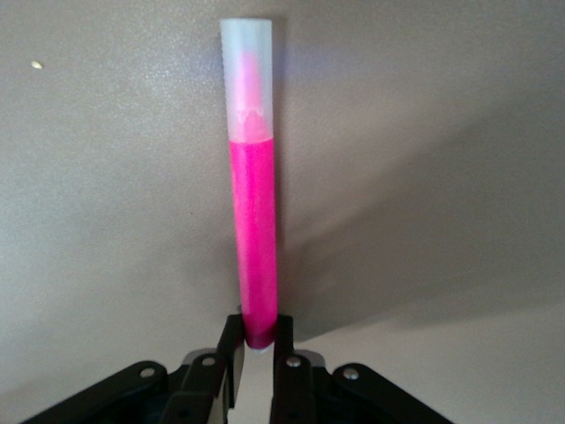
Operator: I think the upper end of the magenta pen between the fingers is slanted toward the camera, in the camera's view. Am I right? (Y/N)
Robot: Y
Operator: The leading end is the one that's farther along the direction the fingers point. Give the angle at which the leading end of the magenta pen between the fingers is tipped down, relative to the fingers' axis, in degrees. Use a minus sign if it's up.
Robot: 73
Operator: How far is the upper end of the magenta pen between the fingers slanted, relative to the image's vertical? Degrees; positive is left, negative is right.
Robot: 3
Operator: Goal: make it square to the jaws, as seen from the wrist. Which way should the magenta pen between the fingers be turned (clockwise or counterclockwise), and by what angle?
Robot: 0°.
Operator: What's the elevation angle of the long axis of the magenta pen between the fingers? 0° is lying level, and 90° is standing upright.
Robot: 3°.
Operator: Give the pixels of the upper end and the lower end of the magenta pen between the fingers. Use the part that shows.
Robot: (245, 18) and (262, 348)
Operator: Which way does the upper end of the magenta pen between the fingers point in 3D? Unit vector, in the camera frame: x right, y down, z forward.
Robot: [-0.02, -0.91, -0.40]
